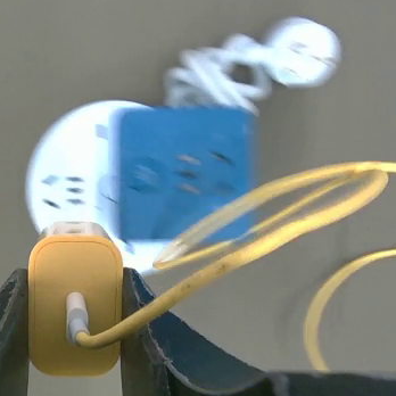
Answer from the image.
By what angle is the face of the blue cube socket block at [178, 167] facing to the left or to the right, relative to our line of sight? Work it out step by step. Normal (right, down, forward): x=0.19, y=-0.06, z=-0.98
Result: 9 deg right
